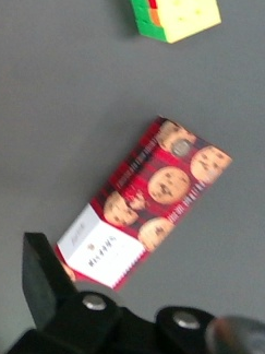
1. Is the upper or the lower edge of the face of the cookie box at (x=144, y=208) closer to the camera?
upper
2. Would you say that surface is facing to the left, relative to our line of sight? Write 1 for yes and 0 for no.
0
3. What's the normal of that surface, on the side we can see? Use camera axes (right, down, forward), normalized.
x=0.42, y=0.45, z=-0.79
